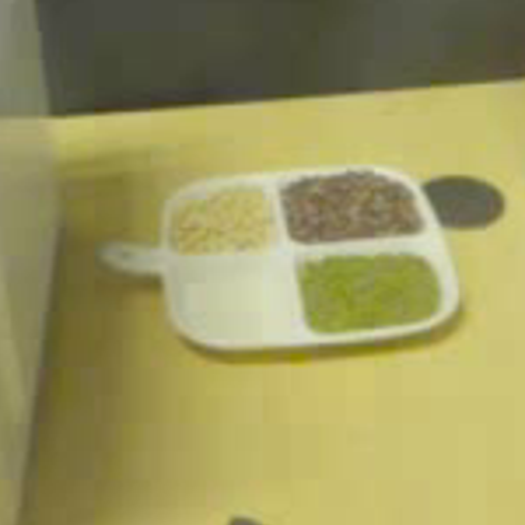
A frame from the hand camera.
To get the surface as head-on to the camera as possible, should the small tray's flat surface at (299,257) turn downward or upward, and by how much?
Turn it 47 degrees down
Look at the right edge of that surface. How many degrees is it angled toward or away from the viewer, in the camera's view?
3 degrees toward
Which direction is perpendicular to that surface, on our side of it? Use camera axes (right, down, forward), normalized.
(-0.05, -0.73, -0.68)
